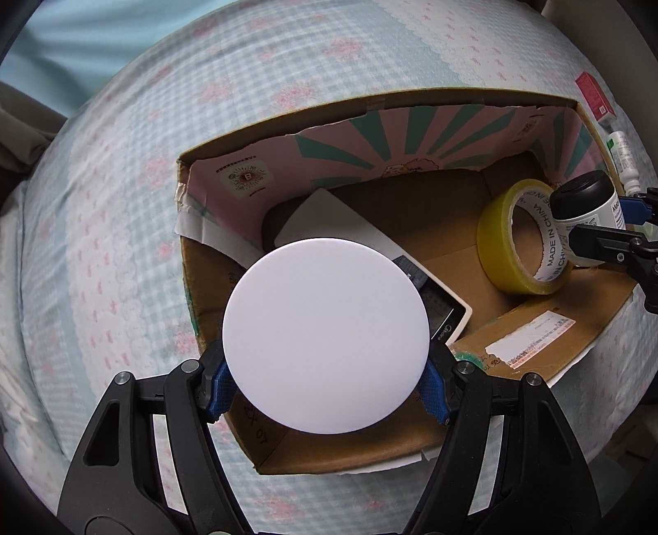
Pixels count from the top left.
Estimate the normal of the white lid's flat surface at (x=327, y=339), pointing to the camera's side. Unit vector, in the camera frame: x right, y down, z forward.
(-0.04, -0.06, -1.00)
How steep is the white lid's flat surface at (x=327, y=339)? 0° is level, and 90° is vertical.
3°
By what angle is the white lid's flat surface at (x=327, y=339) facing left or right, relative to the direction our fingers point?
Left by 3°
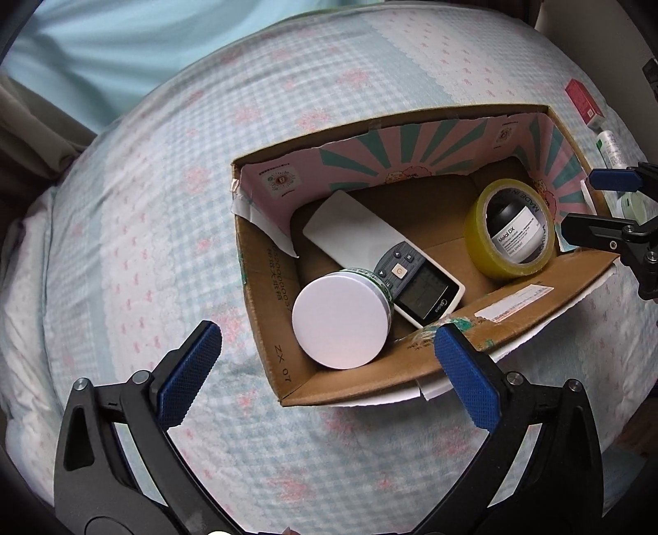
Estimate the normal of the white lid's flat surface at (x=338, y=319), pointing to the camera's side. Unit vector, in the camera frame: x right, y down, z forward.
(-0.29, 0.07, -0.95)
